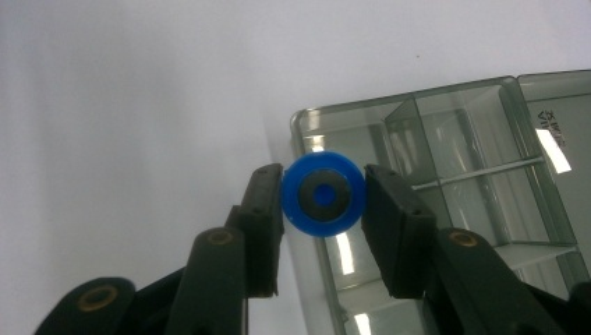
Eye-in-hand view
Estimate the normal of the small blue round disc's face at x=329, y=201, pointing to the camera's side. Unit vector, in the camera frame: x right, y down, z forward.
[-0.12, 0.23, -0.96]
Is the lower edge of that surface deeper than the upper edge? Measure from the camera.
yes
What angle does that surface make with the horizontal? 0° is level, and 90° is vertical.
28°
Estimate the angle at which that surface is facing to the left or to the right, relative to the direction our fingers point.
7° left
